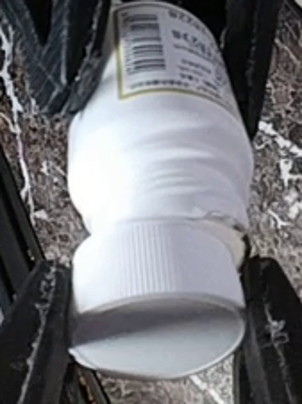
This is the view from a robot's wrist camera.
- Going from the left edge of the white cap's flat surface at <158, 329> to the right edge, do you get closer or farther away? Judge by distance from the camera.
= Farther away
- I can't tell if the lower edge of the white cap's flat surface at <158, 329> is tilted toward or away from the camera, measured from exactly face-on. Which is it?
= Away
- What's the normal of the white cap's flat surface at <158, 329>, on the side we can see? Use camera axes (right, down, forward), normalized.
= (0.07, 0.75, -0.65)
